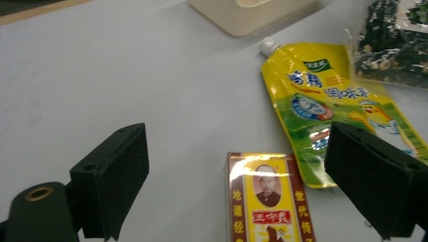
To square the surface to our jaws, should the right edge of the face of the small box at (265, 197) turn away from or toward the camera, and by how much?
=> Turn it toward the camera by 4 degrees
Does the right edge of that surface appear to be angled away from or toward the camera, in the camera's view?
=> Away
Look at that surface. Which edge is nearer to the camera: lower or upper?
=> Lower
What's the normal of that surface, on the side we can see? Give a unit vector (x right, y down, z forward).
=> [0.08, -0.57, -0.82]
